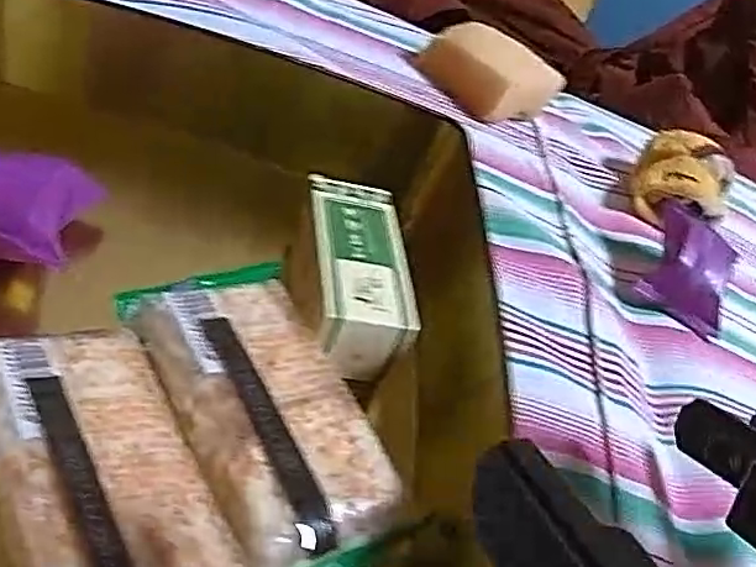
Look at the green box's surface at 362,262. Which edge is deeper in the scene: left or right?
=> The right edge.
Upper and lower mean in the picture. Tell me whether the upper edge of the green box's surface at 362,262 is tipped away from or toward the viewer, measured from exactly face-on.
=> Away from the viewer.
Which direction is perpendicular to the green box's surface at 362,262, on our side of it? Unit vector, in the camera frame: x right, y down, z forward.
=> [0.35, -0.68, -0.65]
